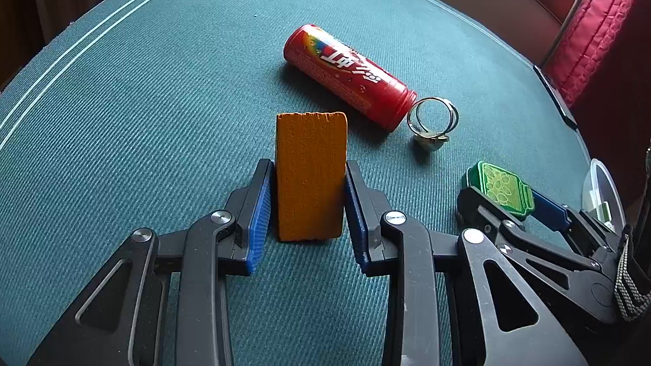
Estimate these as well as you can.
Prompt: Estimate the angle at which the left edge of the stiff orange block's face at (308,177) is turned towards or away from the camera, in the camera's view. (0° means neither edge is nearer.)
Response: 7° towards.

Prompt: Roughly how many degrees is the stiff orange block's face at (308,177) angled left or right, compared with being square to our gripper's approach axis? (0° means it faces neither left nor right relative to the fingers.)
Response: 5° right.

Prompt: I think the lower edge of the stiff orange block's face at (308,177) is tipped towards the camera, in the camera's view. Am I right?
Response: No.

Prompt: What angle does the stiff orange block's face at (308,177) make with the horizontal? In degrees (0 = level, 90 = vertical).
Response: 45°.

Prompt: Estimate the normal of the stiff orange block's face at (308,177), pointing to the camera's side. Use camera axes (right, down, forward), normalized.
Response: (0.17, 0.35, -0.92)

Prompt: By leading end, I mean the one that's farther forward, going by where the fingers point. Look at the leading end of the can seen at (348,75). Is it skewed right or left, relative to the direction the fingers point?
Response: Left.

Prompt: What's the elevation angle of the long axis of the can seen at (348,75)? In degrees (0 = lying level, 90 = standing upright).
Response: 1°.

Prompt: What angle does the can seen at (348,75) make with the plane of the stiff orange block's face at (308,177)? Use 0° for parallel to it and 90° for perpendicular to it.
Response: 20°.

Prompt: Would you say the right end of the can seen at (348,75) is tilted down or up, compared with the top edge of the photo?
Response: Down.

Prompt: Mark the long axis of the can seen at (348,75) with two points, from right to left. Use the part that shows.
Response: (404,117) and (290,35)

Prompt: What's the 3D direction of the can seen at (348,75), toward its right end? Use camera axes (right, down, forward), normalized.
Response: (0.78, 0.63, 0.01)

